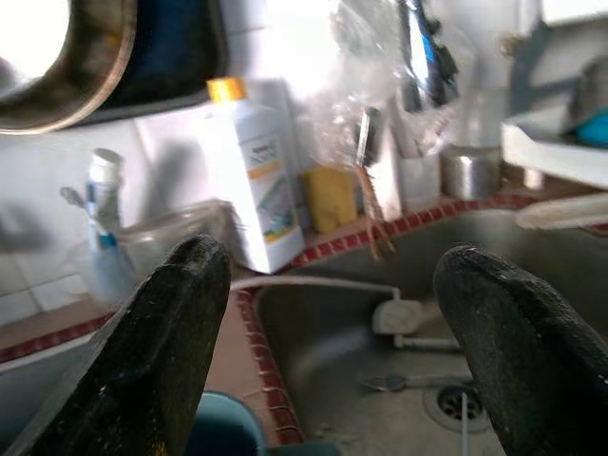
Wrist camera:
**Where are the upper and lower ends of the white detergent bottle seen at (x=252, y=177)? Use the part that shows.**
(x=223, y=77) and (x=279, y=270)

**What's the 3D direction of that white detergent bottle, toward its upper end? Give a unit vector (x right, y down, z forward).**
[-0.23, -0.91, -0.34]

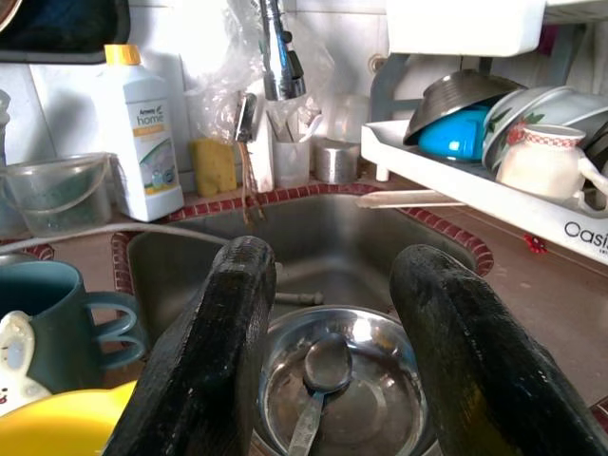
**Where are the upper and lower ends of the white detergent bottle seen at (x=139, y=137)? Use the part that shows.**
(x=123, y=45) and (x=153, y=219)

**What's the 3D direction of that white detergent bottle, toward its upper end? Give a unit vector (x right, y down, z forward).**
[-0.01, -0.92, -0.39]

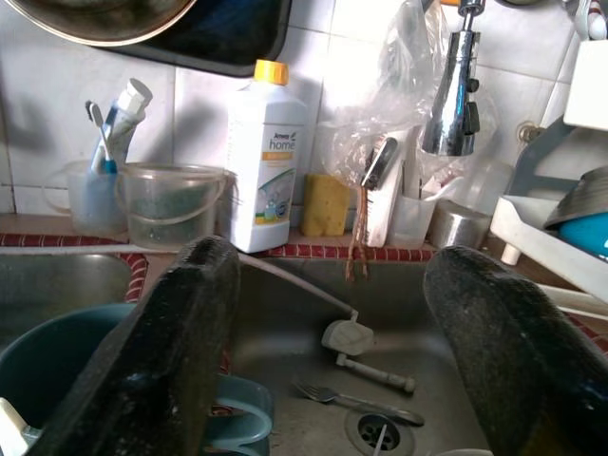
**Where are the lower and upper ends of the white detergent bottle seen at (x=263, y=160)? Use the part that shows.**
(x=256, y=252) and (x=270, y=61)

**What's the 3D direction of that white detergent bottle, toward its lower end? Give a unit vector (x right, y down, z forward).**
[-0.10, 0.95, 0.31]

